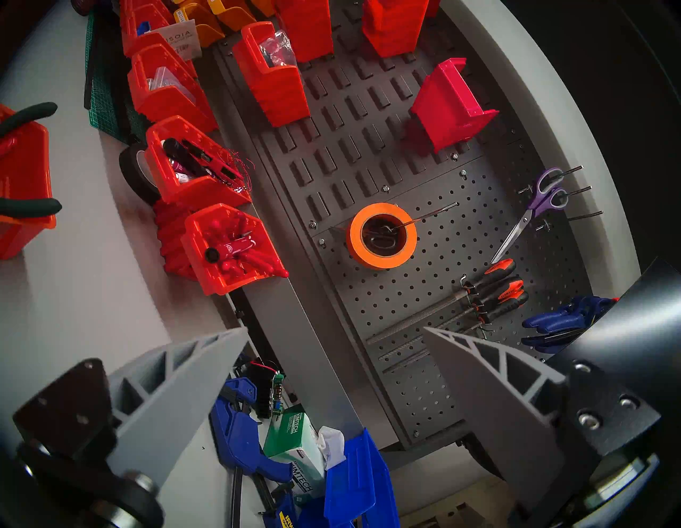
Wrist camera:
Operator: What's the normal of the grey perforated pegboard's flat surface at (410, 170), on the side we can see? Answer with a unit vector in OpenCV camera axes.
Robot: [0.00, 0.01, -1.00]
